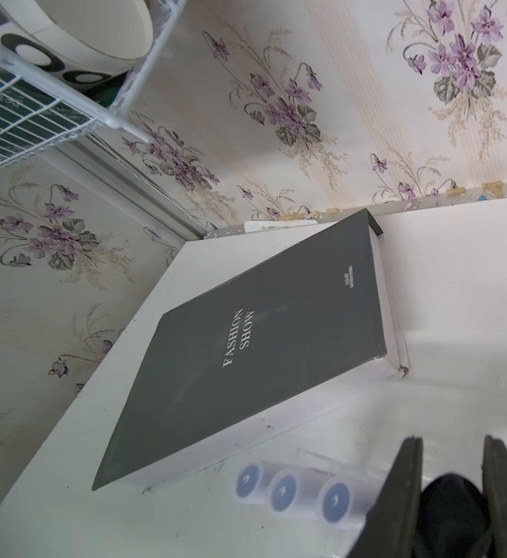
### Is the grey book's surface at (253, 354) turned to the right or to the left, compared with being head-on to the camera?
Left

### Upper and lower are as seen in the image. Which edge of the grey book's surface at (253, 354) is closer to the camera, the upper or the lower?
Lower

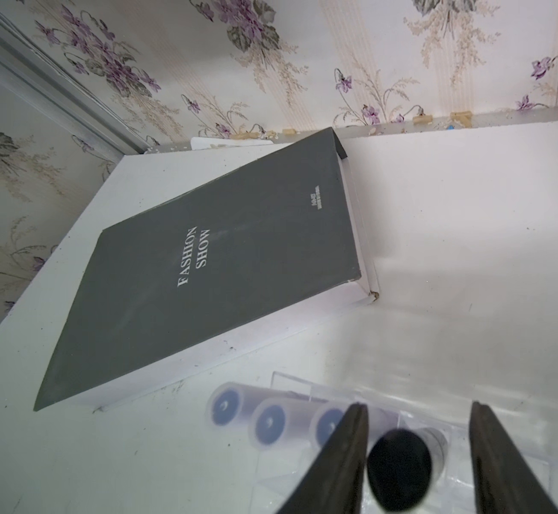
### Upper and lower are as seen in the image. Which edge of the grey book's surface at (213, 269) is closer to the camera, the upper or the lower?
Lower

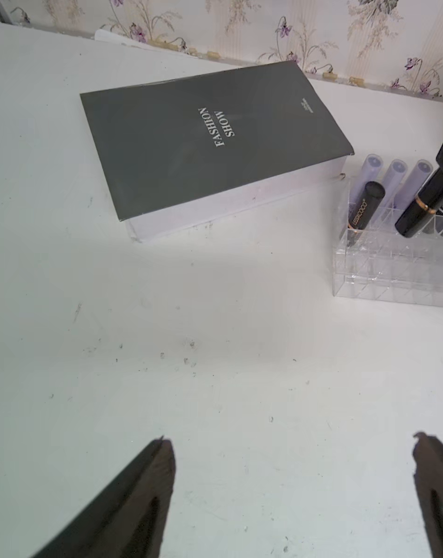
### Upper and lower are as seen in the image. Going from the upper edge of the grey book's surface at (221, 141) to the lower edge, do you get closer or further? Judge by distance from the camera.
Closer

